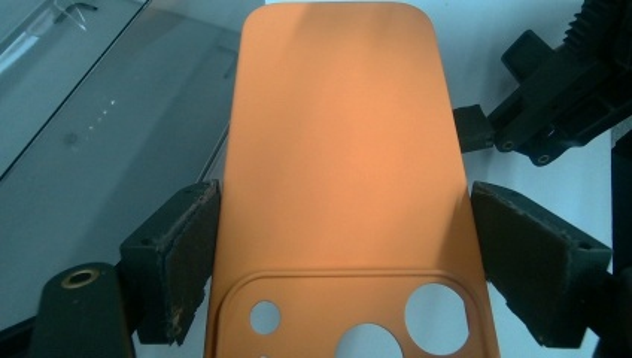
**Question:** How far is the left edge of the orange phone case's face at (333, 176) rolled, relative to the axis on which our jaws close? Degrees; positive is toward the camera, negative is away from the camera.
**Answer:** 0

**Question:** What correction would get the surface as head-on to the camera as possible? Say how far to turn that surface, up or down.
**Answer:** turn it down by 24°

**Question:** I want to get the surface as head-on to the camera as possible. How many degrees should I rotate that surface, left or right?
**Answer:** turn it left by 4°

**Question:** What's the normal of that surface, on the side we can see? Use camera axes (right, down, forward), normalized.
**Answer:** (0.01, -0.40, -0.92)

